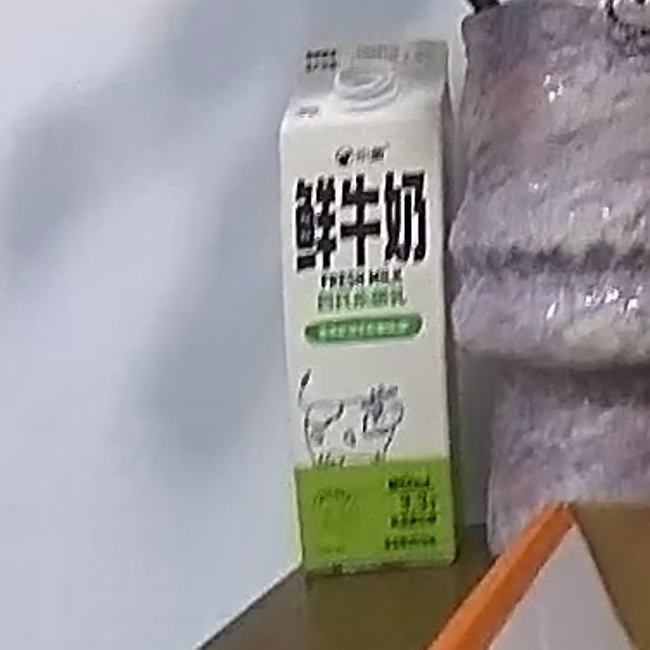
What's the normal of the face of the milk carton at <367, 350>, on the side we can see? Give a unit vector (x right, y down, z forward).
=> x=-0.18, y=0.11, z=-0.98
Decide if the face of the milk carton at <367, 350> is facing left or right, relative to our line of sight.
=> Left.
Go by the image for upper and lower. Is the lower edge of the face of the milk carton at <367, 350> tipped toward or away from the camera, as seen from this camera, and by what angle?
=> 7° away from the camera.
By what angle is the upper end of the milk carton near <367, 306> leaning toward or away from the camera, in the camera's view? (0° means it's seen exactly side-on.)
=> 5° toward the camera.
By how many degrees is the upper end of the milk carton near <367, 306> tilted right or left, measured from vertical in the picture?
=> 4° left.
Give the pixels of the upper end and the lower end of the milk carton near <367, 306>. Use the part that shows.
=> <358, 43> and <391, 569>
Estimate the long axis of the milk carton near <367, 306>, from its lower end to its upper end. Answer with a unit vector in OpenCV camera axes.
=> x=-0.10, y=-0.99, z=-0.09
